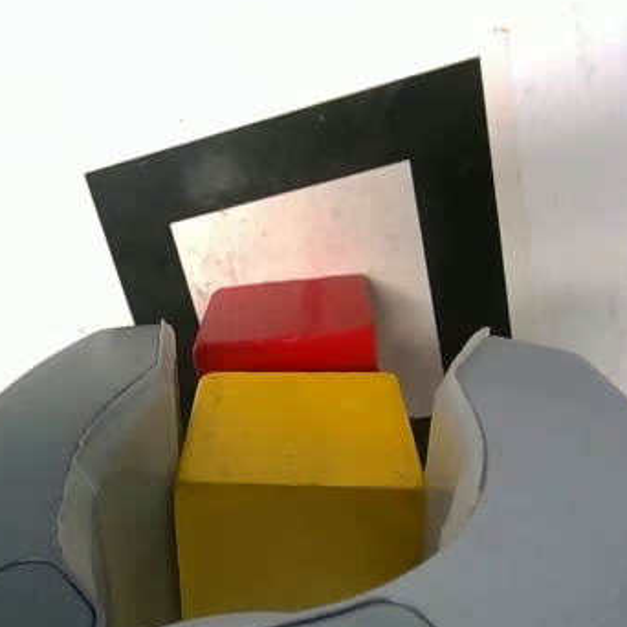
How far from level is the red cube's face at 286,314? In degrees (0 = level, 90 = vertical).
89 degrees
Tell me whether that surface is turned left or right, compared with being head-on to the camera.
left
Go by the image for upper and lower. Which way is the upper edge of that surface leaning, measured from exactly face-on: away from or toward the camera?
away
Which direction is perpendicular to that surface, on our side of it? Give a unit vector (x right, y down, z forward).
[-0.08, -0.93, -0.36]
